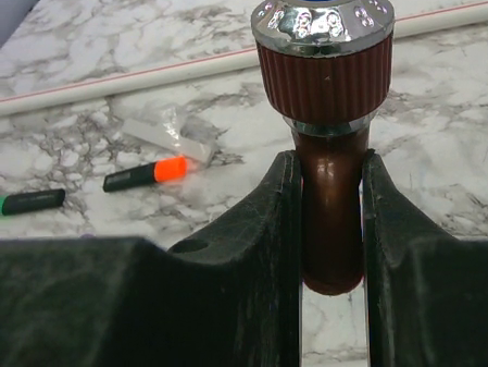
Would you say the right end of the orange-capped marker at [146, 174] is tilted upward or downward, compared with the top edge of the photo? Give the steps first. Ends: right [187, 165]; left [102, 184]
Result: upward
